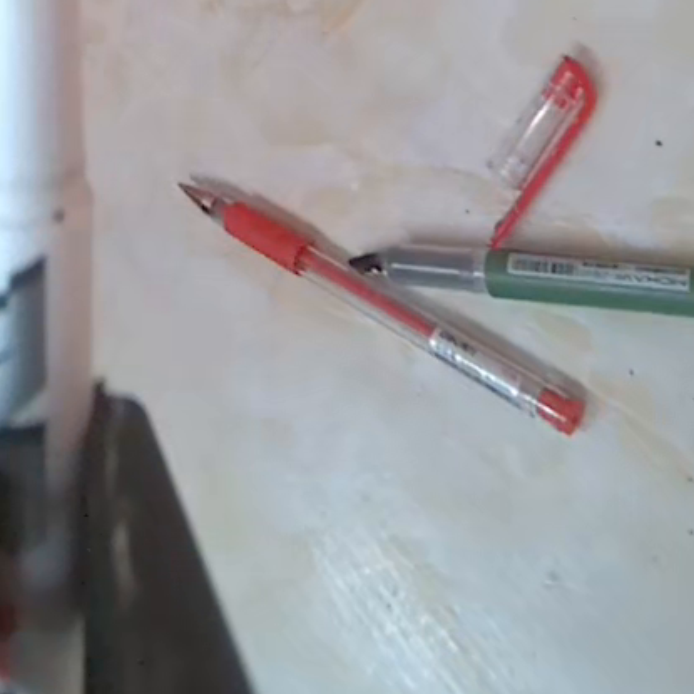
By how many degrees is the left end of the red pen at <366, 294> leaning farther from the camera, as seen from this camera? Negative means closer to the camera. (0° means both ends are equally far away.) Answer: 30
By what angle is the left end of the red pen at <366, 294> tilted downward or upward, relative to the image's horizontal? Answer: 32° upward.
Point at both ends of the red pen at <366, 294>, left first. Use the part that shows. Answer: <182, 181> and <580, 425>
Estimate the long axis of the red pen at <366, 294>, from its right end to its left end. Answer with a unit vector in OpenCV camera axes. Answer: x=-0.76, y=-0.43, z=0.48
